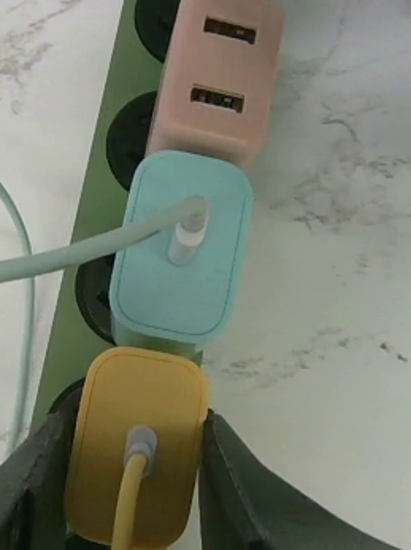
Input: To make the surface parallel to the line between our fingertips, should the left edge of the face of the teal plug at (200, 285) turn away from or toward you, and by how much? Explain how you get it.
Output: Normal (right, down, forward): (0.06, -0.29, -0.95)
Line between the fingertips: (1.00, 0.00, 0.10)
Result: Turn it toward me by 2 degrees
